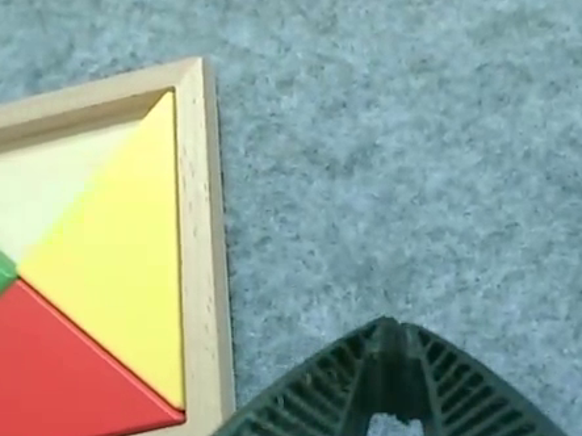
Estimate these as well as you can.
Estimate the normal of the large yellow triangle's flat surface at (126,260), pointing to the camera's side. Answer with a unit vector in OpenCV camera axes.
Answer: (-0.35, -0.35, -0.87)
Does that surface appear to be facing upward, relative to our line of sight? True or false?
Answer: true
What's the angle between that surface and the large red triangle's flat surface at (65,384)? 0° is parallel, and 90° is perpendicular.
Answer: 1°
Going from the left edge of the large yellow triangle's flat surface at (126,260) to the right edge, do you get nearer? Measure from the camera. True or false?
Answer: true
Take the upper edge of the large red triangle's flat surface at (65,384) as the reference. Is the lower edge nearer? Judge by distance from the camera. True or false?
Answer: true
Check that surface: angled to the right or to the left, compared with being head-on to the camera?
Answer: left
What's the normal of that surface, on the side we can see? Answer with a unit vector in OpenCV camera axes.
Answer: (-0.36, -0.34, -0.87)
